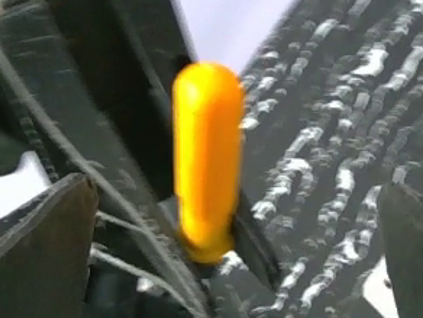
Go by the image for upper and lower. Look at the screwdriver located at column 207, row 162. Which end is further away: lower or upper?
lower
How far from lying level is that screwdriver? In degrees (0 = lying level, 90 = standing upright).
40 degrees
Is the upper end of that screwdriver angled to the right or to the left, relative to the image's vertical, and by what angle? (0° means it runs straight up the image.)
0 degrees
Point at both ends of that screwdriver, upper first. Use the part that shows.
column 207, row 63 and column 207, row 263
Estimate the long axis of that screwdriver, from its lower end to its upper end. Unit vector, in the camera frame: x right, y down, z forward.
[0.00, -0.70, -0.72]
